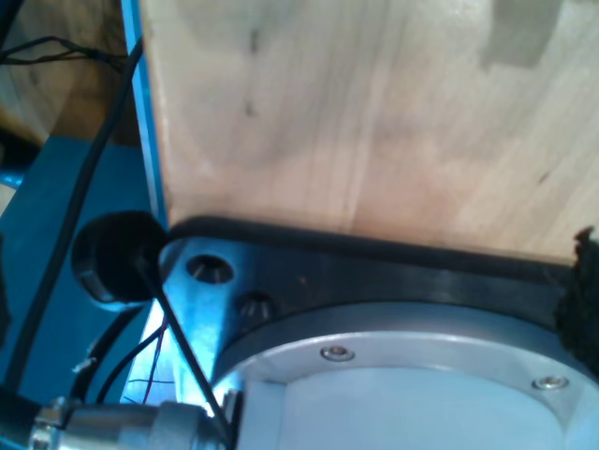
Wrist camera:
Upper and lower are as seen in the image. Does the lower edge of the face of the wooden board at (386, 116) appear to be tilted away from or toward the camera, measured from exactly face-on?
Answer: away
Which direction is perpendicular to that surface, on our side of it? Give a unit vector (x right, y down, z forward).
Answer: x=-0.09, y=0.73, z=-0.68
